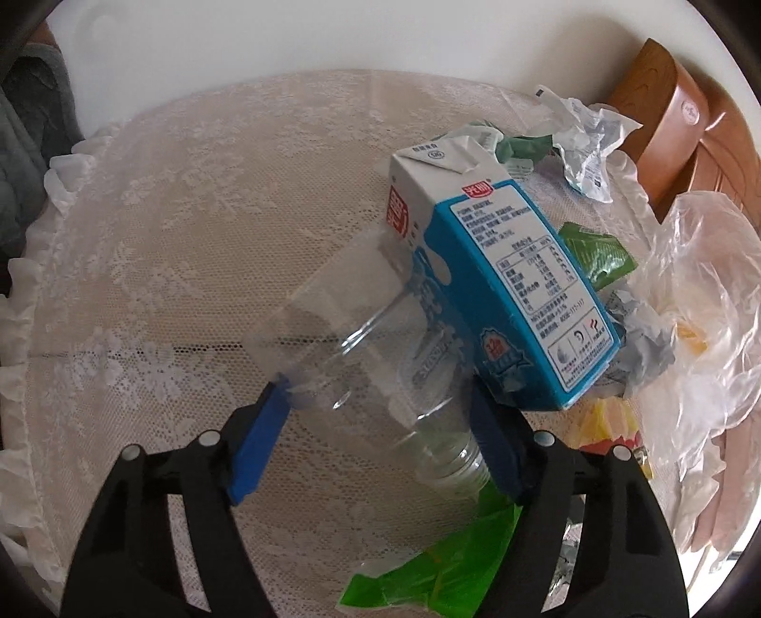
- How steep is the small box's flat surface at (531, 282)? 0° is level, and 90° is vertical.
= 13°
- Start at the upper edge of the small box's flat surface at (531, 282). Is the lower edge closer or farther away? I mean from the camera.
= closer
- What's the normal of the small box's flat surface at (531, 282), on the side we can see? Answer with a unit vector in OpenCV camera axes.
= [-0.10, -0.24, -0.97]
